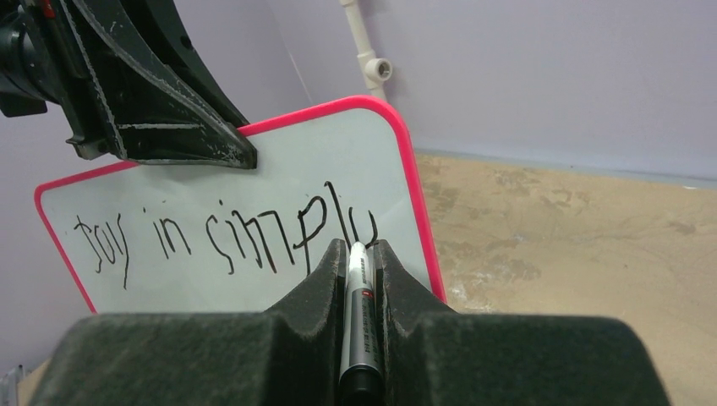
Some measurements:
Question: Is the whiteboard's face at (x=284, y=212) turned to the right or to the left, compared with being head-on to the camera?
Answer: To the left.

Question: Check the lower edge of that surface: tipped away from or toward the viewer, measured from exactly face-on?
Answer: Away from the viewer.

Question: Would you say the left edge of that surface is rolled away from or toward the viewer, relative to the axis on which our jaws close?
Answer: Away from the viewer.

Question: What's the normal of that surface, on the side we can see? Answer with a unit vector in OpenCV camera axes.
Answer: x=-0.36, y=0.34, z=-0.87

